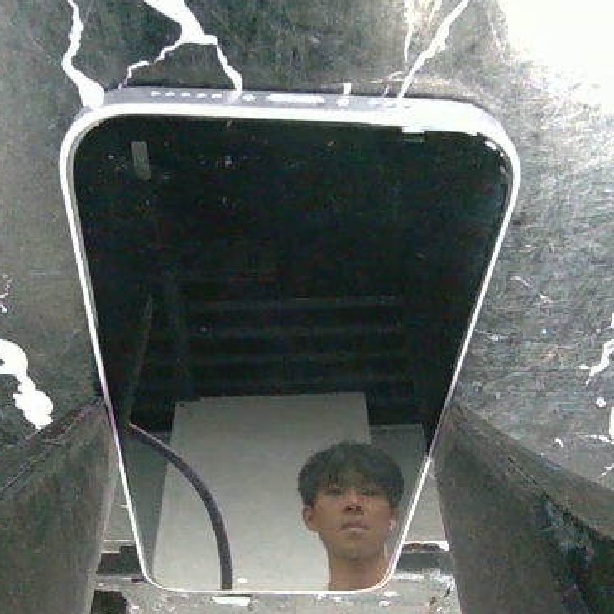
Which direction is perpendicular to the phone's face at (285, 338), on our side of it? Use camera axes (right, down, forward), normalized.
x=0.00, y=0.63, z=-0.77
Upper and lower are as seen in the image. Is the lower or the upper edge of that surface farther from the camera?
lower
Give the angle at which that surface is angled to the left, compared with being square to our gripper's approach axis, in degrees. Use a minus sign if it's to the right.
1
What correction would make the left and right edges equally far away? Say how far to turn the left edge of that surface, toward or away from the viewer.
turn it toward the viewer by 2°
